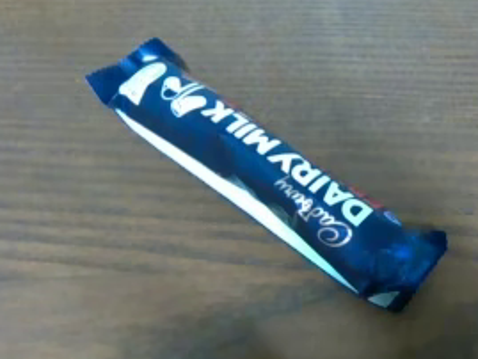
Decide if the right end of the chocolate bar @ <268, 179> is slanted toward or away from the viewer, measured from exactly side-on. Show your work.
Ends: right <416, 289>; left <102, 56>
Axis, left to right (right, down, forward): (0.71, 0.54, -0.45)
Result: toward
